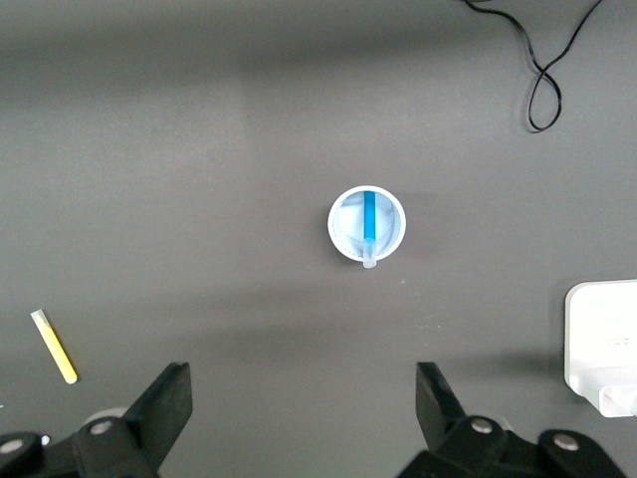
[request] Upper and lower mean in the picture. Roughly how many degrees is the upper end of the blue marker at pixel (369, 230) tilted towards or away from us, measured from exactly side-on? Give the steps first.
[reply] Ends: upper (370, 191); lower (369, 268)
Axis, lower to upper (right, down, forward): x=0.09, y=-0.77, z=0.63
Result: 41° away from us
